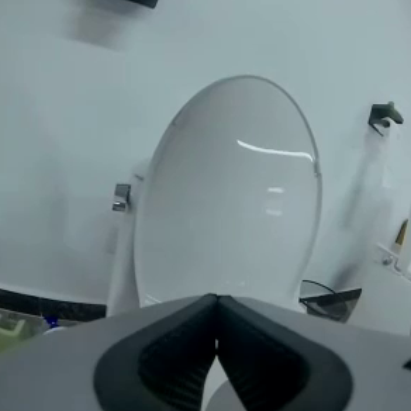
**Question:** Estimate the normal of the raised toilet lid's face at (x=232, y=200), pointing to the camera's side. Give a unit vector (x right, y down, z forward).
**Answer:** (0.35, 0.15, -0.93)

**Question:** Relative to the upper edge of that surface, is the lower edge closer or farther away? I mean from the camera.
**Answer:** Farther away.

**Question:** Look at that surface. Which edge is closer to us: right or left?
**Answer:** Left.

